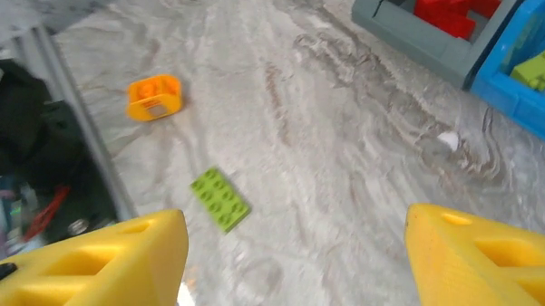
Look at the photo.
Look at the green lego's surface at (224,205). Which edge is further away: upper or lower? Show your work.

Normal (right, down, forward): (-0.18, -0.42, -0.89)
Result: upper

